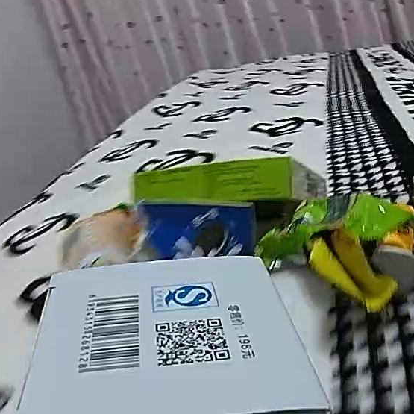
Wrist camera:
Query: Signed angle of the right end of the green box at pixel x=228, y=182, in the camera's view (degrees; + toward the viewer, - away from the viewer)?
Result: 28
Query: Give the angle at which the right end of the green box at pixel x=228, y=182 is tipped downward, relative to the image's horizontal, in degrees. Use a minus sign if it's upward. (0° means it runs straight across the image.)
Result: -3
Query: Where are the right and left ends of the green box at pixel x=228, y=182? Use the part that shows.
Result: x=324, y=179 and x=132, y=188
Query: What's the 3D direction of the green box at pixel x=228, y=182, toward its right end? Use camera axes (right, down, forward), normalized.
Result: x=0.87, y=-0.03, z=-0.49
